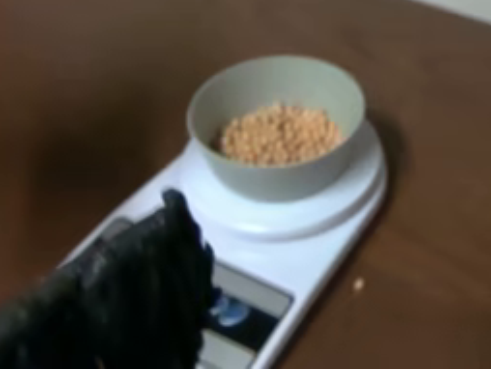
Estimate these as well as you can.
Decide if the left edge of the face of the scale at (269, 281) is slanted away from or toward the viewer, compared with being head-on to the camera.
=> away from the viewer
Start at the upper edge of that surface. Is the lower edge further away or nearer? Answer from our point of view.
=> nearer
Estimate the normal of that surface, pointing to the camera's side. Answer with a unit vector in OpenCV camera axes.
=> x=-0.16, y=-0.61, z=-0.78
